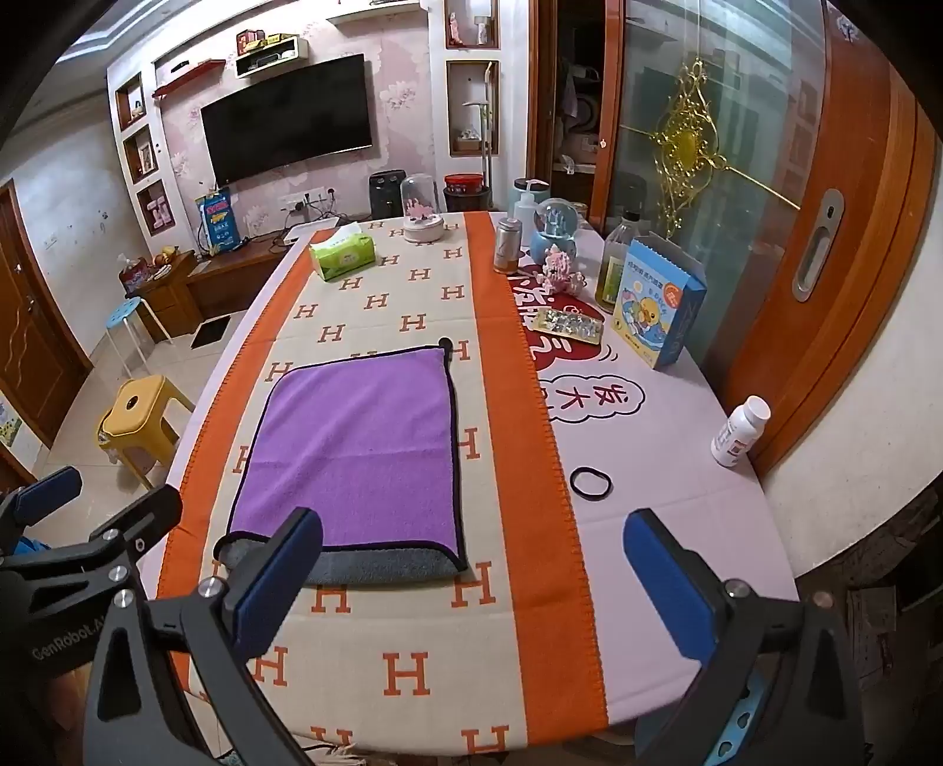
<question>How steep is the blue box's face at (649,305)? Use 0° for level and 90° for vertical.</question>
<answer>89 deg.</answer>
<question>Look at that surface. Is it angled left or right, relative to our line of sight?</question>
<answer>Left.</answer>
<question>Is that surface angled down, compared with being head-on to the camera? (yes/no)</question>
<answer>Yes.</answer>
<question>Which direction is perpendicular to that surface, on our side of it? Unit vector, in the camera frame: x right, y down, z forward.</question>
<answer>[-0.92, 0.28, -0.28]</answer>
